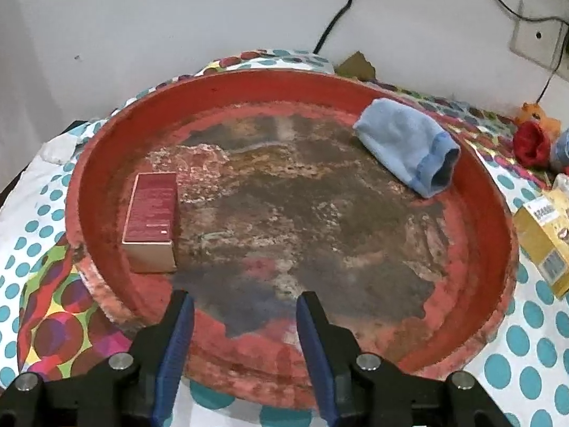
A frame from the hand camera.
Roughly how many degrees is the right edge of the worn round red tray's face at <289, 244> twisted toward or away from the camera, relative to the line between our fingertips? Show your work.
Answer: Normal (right, down, forward): [0.11, -0.70, -0.70]
Line between the fingertips: [0.99, 0.01, 0.14]
Result: 0°
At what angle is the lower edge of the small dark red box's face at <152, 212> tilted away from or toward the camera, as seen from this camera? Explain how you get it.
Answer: Normal (right, down, forward): [0.12, -0.70, -0.70]
Result: 46° toward
